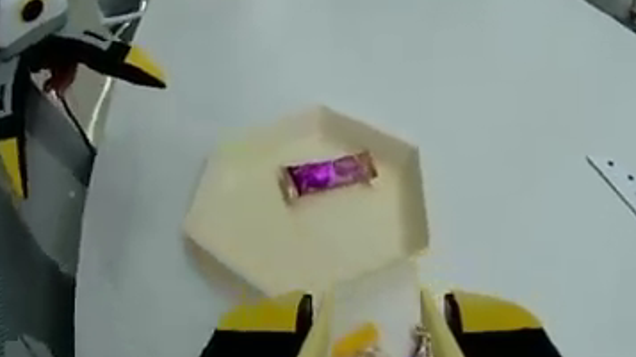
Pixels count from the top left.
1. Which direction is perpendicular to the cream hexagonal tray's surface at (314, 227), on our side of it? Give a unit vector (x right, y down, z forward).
[-0.04, -0.65, -0.76]
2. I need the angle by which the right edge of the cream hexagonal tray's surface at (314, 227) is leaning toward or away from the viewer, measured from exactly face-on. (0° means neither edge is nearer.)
Toward by 3°.
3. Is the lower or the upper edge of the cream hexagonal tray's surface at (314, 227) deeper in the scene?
Upper.
